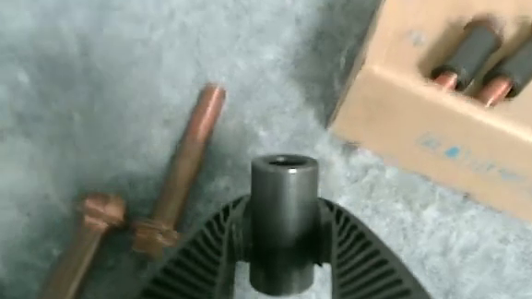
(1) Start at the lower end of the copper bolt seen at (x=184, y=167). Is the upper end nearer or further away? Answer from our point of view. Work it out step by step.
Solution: Ends: upper (x=219, y=86); lower (x=146, y=256)
Axis, lower to upper (right, down, forward): [0.26, -0.84, 0.47]
Result: Further away.
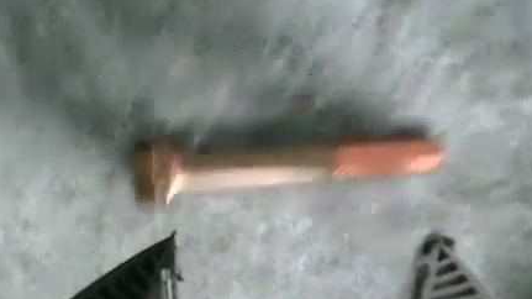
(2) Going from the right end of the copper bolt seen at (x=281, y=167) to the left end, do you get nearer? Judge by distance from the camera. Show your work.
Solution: Ends: left (x=134, y=178); right (x=442, y=155)
Axis, right to left (right, down, forward): [-0.99, 0.07, -0.11]
Result: Yes.
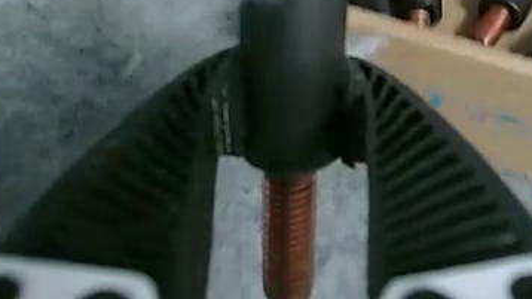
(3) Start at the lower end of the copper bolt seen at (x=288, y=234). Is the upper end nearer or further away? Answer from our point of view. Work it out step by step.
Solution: Ends: upper (x=291, y=174); lower (x=284, y=298)
Axis, lower to upper (right, down, forward): [0.02, -0.82, -0.57]
Result: Nearer.
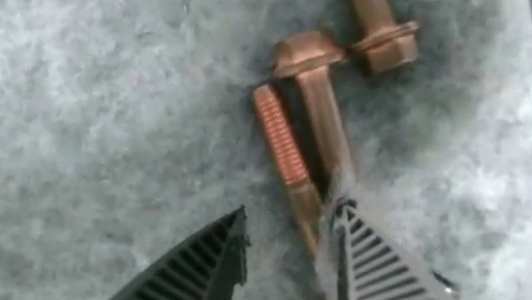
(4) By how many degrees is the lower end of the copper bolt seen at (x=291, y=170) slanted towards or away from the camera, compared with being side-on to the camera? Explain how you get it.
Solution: Ends: lower (x=323, y=255); upper (x=261, y=86)
Axis, upper to lower (right, down, forward): [0.35, 0.94, 0.07]
Result: Away by 8 deg.
